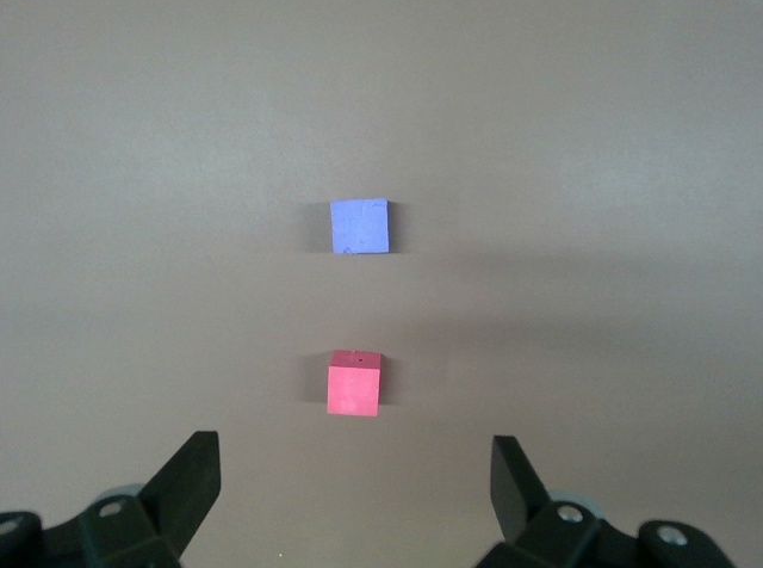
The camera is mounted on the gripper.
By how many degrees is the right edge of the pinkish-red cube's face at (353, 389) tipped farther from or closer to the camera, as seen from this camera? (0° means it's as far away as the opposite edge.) closer by 3°
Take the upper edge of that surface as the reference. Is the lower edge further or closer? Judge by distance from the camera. further
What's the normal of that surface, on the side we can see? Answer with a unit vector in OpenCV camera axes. x=0.00, y=0.14, z=-0.99
